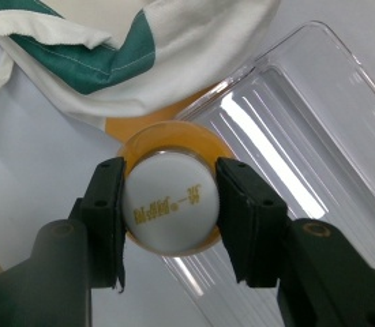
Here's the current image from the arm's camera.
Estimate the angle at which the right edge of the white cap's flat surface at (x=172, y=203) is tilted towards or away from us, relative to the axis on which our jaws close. towards us by 1°
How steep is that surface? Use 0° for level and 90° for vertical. 7°
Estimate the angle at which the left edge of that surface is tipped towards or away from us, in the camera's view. towards us by 5°
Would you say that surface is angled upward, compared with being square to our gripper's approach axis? yes
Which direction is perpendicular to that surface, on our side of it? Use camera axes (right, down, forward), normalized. x=0.13, y=0.06, z=-0.99
